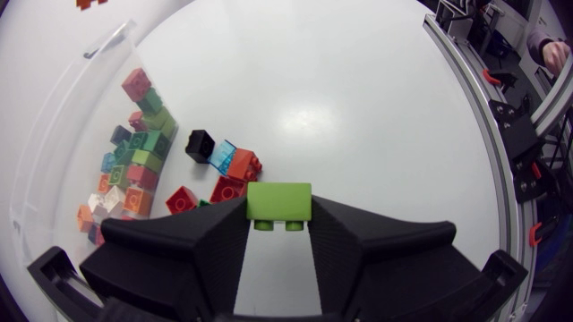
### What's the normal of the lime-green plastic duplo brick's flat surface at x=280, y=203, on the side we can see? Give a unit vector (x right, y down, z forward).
[0.06, -0.30, -0.95]

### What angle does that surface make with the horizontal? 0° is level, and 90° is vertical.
13°.

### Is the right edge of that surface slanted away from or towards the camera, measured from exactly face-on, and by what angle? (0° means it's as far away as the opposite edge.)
Away from the camera by 2°.

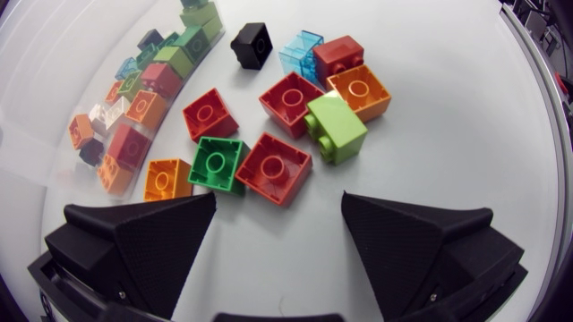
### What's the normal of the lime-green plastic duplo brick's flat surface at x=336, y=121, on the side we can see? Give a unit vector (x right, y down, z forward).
[-0.17, -0.31, -0.93]

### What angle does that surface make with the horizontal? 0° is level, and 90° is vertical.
1°.

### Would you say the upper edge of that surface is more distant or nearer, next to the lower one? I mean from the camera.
More distant.

